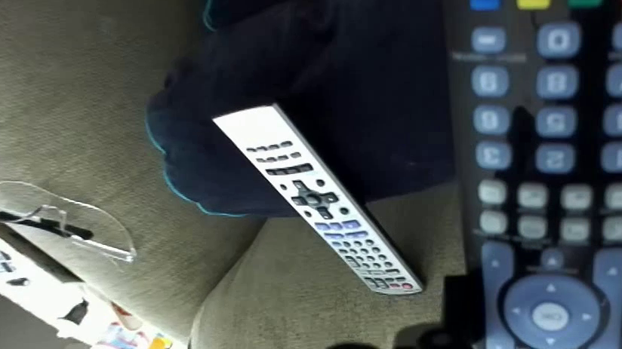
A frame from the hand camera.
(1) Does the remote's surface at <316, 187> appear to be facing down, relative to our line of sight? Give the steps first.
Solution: Normal (right, down, forward): x=-0.38, y=0.72, z=-0.58
Result: Yes
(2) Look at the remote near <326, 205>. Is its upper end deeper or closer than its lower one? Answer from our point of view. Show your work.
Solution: Ends: upper <233, 103>; lower <411, 300>
Axis, lower to upper (right, down, forward): x=-0.58, y=-0.68, z=-0.45
Result: Closer
